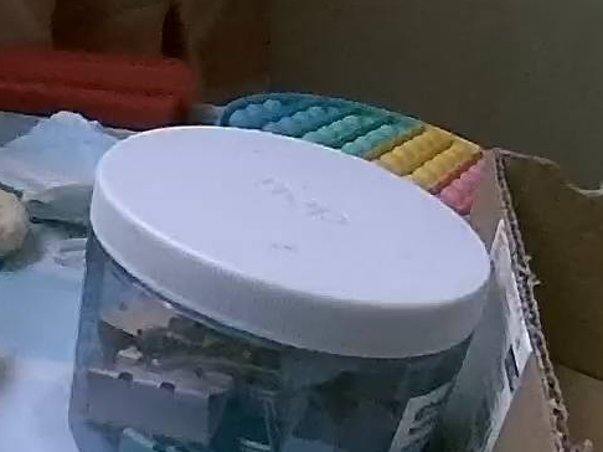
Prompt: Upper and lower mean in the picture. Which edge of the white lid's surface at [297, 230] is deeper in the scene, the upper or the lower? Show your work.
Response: Normal (right, down, forward): (0.23, -0.89, -0.40)
Result: Upper.

